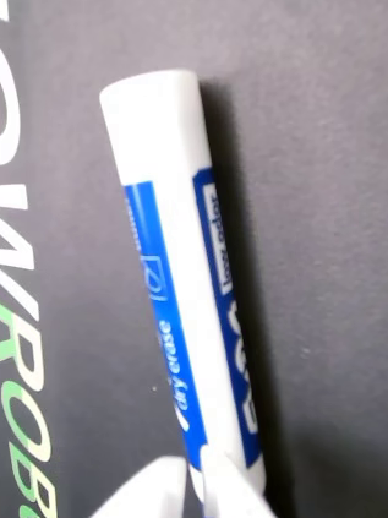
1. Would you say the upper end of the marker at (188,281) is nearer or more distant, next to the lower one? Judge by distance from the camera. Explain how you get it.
Ends: upper (144,74); lower (234,498)
Axis, lower to upper (right, down, forward): x=-0.20, y=-0.96, z=-0.21
Result: nearer
